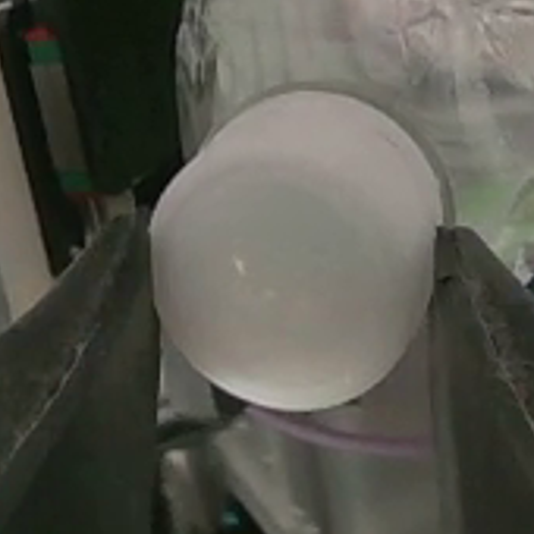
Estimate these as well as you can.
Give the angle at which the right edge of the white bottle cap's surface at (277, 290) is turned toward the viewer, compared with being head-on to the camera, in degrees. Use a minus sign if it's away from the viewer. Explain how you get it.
Normal (right, down, forward): [-0.12, 0.36, -0.92]
Result: 7
